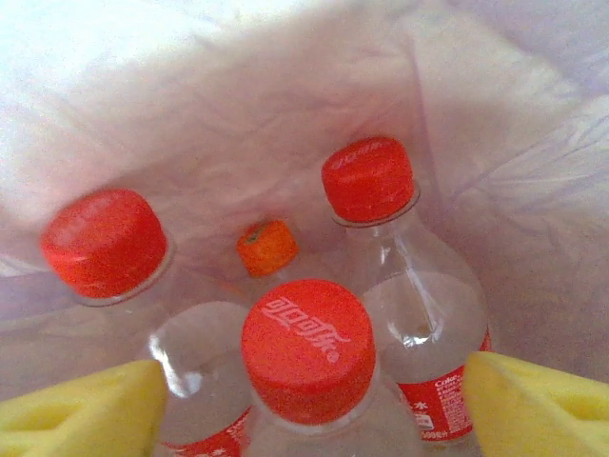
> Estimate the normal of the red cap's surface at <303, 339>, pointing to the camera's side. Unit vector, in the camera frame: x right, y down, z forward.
[-0.18, -0.67, -0.72]
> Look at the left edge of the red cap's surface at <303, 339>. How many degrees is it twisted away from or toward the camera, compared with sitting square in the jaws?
away by 8 deg
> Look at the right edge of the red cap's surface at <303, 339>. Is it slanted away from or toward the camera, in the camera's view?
toward
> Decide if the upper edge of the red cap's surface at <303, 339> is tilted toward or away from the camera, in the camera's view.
away
